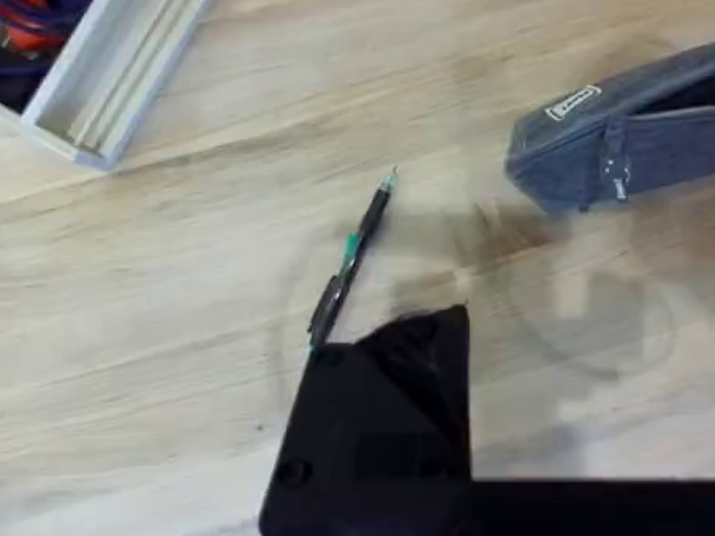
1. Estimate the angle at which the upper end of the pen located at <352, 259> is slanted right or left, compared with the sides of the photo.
Right by 25 degrees
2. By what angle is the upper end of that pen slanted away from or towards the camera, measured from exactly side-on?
Towards the camera by 1 degree
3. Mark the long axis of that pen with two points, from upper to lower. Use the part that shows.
<396, 166> and <307, 354>
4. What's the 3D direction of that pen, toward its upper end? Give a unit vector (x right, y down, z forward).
(0.42, -0.91, -0.03)
